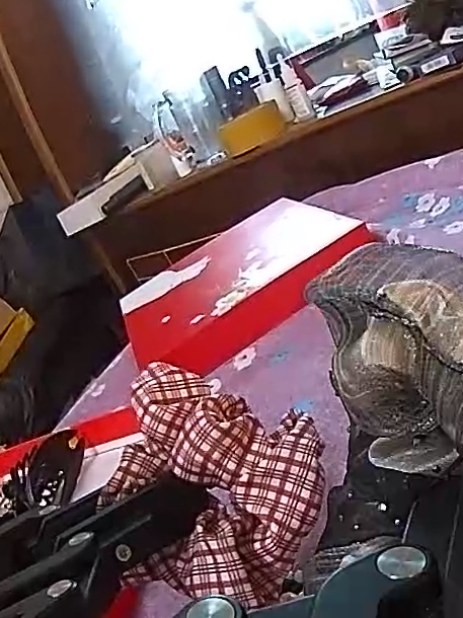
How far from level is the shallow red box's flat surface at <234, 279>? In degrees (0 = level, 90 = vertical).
3°

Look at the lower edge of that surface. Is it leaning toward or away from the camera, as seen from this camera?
Toward the camera

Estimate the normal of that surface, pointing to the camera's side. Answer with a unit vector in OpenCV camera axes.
x=-0.49, y=-0.80, z=-0.34

